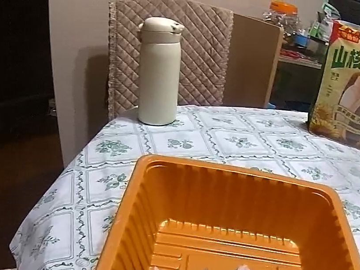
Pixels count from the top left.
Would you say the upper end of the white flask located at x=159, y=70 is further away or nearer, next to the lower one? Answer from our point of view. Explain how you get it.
Ends: upper x=164, y=17; lower x=155, y=125
Axis, lower to upper (right, down, forward): (0.10, -0.90, -0.43)
Result: nearer
